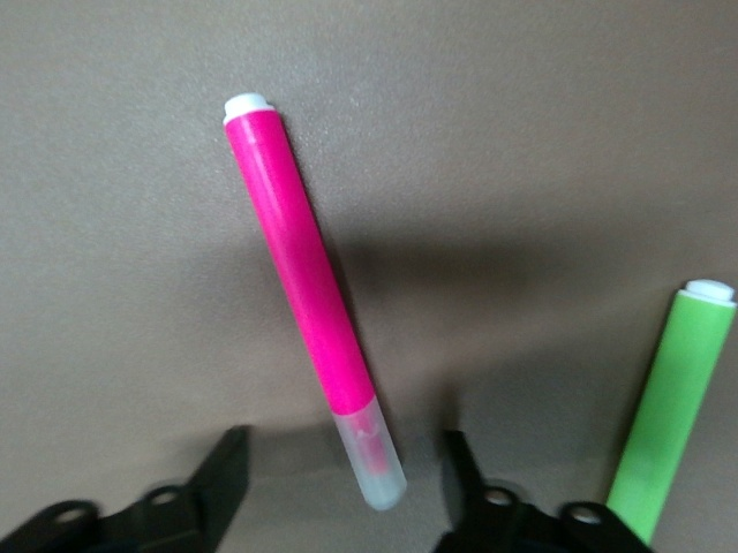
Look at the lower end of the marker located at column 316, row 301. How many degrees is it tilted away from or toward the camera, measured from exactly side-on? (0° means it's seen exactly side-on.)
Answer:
16° away
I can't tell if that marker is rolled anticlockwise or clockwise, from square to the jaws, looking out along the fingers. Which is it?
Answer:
anticlockwise
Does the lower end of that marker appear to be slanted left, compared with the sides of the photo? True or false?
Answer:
false
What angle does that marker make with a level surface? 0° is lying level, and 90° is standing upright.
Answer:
1°
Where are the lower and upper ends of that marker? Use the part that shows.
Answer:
column 392, row 506 and column 240, row 95
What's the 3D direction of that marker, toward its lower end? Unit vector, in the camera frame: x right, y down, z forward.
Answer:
x=0.31, y=0.93, z=0.21
